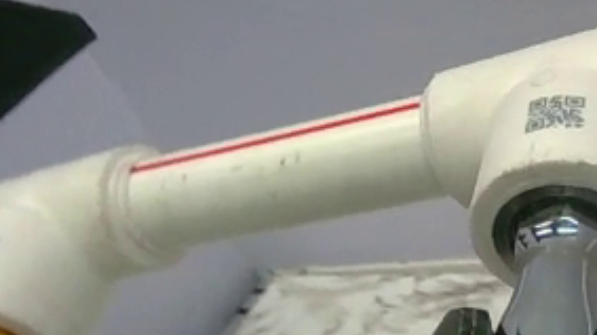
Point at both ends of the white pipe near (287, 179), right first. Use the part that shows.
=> (430, 147) and (129, 214)
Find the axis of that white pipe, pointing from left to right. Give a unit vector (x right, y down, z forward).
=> (0.85, -0.21, -0.48)
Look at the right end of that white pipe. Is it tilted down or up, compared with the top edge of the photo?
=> up
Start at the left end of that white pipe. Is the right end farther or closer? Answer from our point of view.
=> closer
